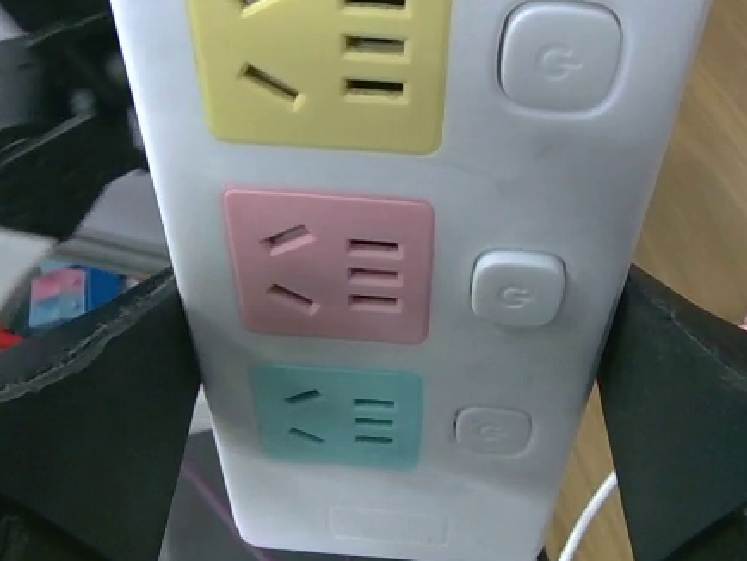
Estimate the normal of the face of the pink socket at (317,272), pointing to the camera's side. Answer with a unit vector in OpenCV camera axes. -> x=-0.08, y=0.68, z=-0.73
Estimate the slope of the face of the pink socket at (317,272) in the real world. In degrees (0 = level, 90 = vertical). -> 66°
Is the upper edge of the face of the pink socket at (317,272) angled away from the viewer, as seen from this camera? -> no
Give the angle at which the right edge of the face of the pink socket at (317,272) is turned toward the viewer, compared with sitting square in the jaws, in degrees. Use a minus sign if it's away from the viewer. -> 1
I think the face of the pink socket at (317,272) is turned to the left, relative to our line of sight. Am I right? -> yes
